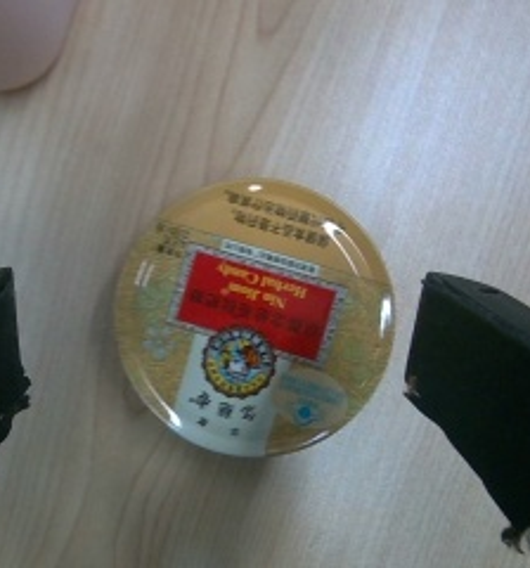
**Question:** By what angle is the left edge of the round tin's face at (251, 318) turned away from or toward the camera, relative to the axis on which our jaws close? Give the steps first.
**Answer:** Normal (right, down, forward): x=0.11, y=-0.01, z=-0.99
Line between the fingertips: x=0.98, y=0.00, z=0.18
Result: 4° away

